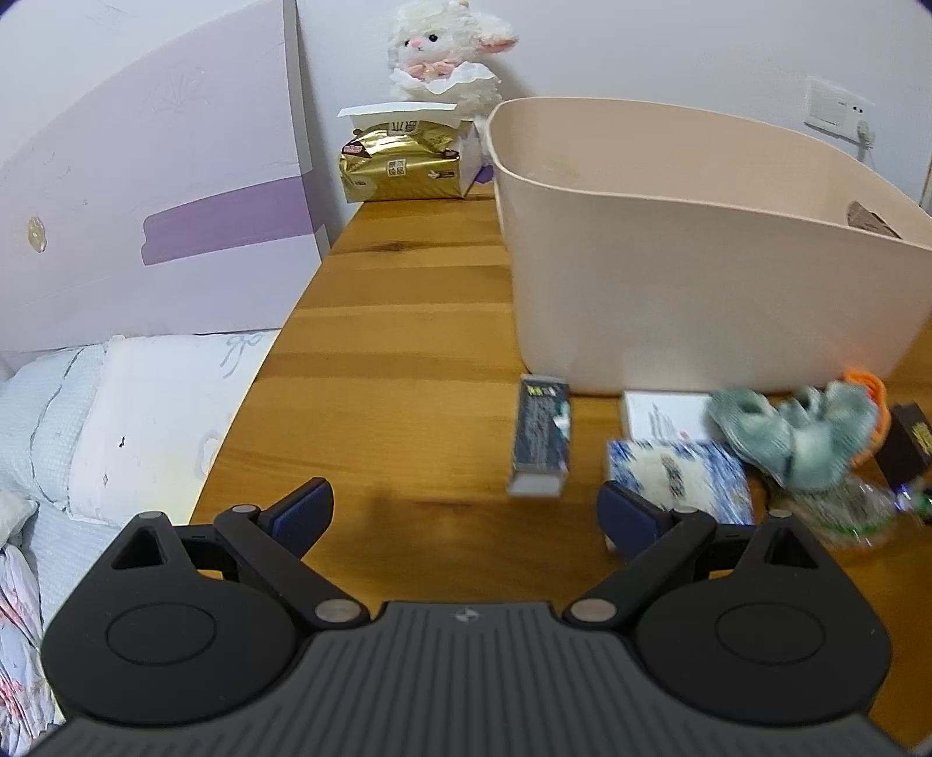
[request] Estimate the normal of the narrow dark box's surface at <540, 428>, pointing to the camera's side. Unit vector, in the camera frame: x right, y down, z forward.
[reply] (-0.07, -0.67, -0.73)
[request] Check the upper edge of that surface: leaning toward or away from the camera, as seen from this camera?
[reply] Away from the camera
